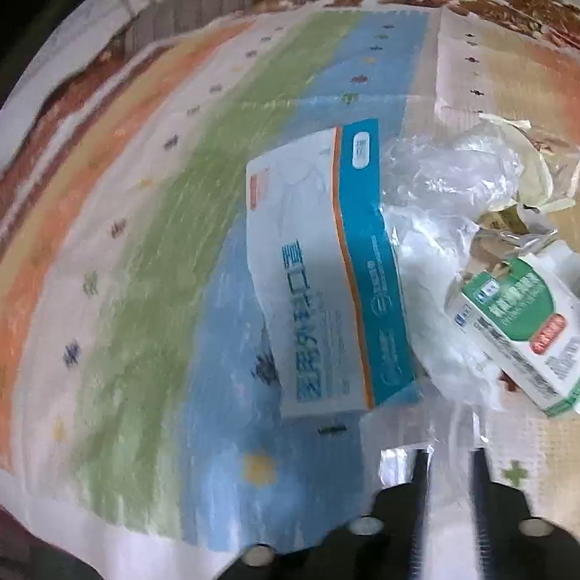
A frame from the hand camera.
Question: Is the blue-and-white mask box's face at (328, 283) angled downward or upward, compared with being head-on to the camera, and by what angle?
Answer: 5° upward

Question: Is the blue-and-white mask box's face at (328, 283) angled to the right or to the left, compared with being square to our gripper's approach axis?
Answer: to the left

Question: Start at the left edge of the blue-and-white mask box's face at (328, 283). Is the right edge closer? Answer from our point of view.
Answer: yes

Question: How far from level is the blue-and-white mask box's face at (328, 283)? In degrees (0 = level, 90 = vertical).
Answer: 38°

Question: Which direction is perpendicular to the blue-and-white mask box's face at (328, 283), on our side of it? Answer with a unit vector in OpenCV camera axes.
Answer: x=-0.66, y=-0.04, z=-0.75

